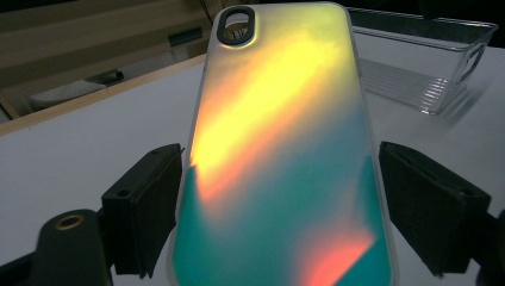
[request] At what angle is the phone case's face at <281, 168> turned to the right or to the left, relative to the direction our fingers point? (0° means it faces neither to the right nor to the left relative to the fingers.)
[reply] Left by 7 degrees
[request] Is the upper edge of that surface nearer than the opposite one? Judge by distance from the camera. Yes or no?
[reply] No
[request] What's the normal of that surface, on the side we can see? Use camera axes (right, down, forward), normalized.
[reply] (-0.09, -0.43, -0.90)
